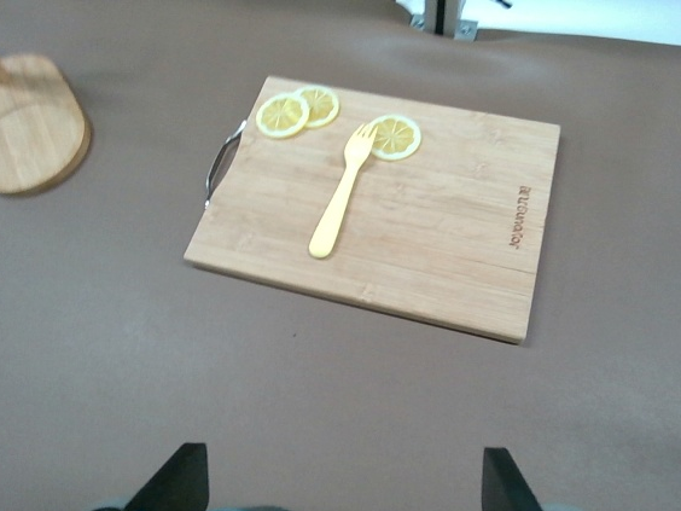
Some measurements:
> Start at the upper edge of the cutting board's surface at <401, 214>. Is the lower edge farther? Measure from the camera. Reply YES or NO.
NO
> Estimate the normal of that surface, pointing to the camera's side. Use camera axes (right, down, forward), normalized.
x=-0.13, y=-0.44, z=-0.89
